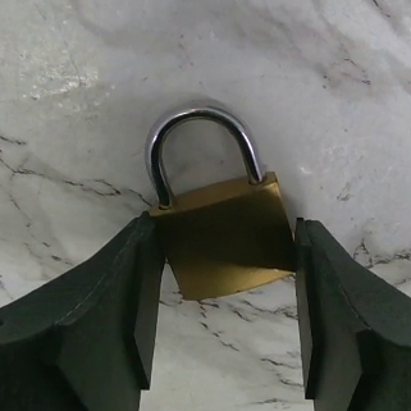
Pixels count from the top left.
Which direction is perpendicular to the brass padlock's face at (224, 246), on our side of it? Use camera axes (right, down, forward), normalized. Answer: x=-0.07, y=0.43, z=-0.90
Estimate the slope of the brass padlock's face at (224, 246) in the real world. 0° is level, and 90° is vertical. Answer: 6 degrees.
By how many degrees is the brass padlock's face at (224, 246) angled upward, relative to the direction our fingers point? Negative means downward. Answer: 29
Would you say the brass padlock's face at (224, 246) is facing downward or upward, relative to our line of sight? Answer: Downward.
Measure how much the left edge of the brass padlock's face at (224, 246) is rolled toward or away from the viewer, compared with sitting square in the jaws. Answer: Toward the viewer by 1 degree.
